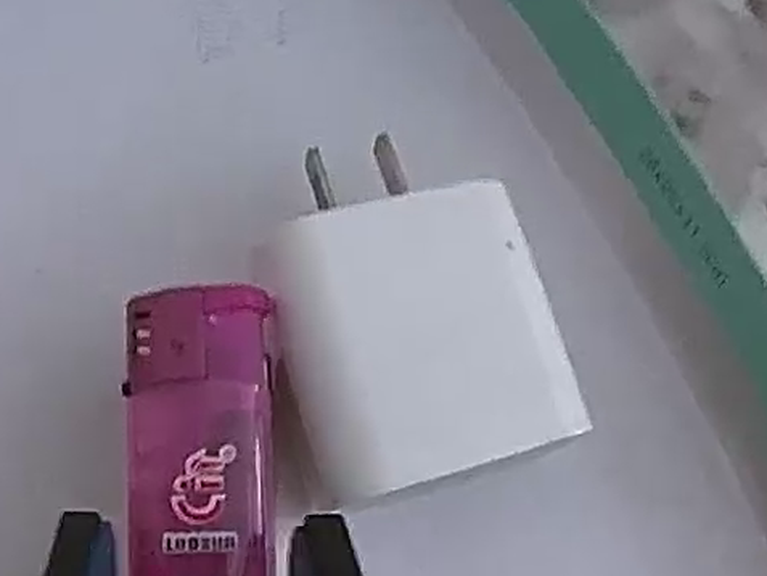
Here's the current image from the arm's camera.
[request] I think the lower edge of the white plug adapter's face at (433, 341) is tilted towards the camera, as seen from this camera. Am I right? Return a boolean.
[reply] True
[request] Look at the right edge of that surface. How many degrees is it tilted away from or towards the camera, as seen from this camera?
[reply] Away from the camera by 16 deg
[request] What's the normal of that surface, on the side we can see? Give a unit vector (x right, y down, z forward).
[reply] (0.22, -0.33, -0.92)
